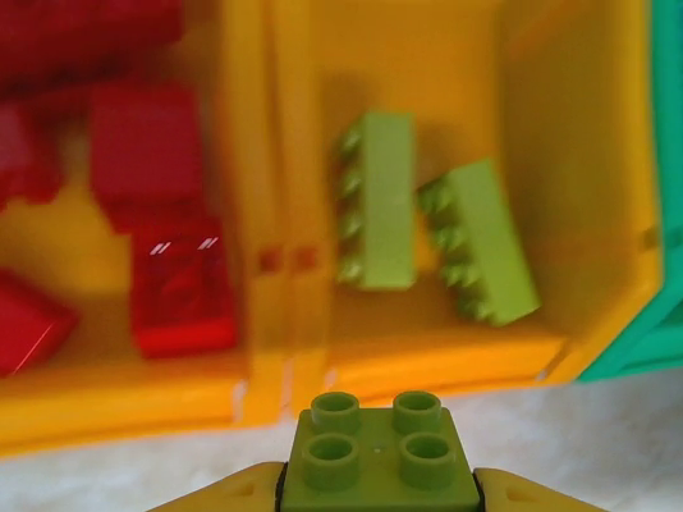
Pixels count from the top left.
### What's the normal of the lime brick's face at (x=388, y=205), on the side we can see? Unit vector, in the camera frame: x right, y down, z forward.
x=0.21, y=-0.07, z=-0.97

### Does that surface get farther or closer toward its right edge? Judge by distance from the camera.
farther

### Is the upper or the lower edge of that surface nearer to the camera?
the lower edge

